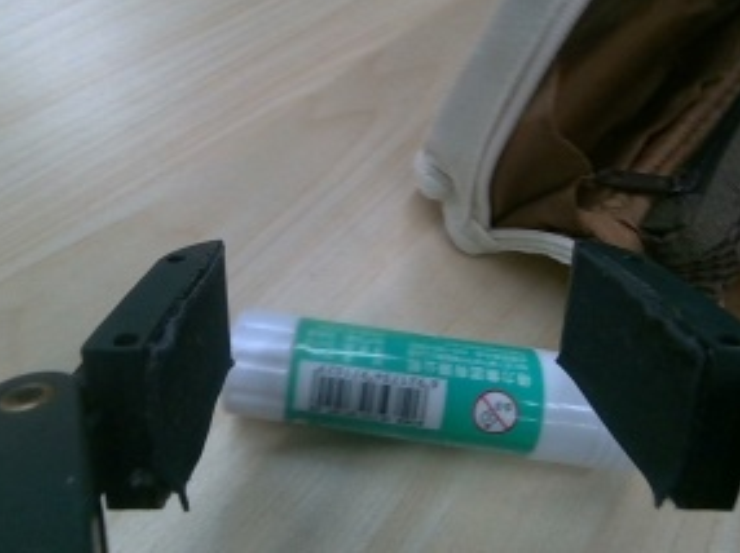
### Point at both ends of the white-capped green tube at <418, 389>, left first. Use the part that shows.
<227, 355> and <632, 427>

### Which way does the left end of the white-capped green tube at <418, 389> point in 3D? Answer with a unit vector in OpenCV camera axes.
x=-0.98, y=-0.17, z=-0.04

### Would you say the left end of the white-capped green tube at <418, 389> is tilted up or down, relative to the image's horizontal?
Up

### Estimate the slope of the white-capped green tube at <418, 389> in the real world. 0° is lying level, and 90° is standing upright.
0°

